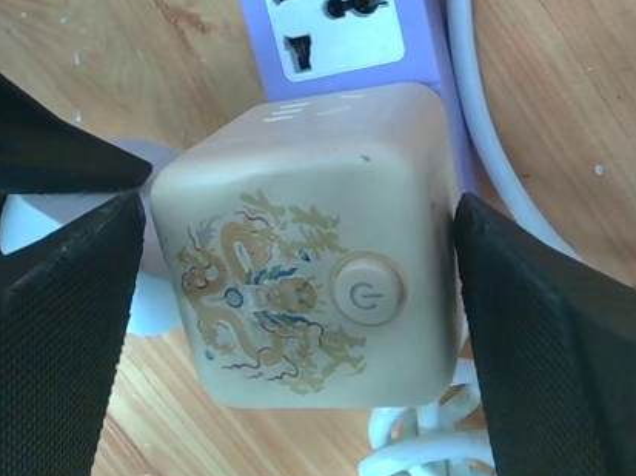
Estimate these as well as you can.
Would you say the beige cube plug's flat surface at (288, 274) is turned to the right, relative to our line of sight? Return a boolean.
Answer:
false
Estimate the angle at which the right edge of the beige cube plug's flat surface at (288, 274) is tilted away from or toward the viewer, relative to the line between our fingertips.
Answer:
13° toward
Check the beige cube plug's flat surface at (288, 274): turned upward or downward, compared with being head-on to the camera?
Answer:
down
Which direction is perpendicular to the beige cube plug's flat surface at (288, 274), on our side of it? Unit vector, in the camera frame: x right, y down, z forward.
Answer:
[-0.24, 0.40, -0.88]
